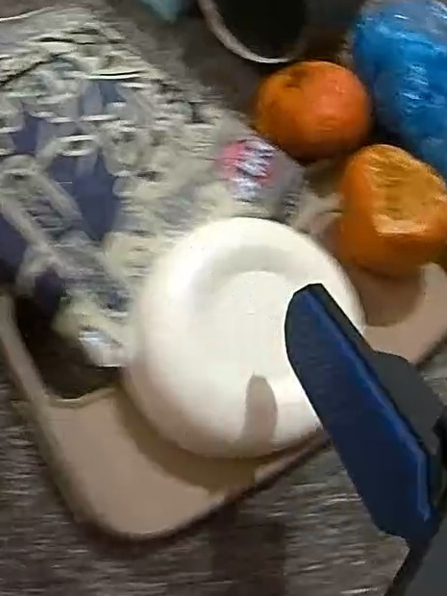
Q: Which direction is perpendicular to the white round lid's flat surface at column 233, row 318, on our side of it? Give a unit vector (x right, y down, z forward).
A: [0.37, -0.35, -0.86]
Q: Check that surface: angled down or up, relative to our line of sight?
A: up
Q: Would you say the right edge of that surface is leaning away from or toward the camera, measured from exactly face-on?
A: away
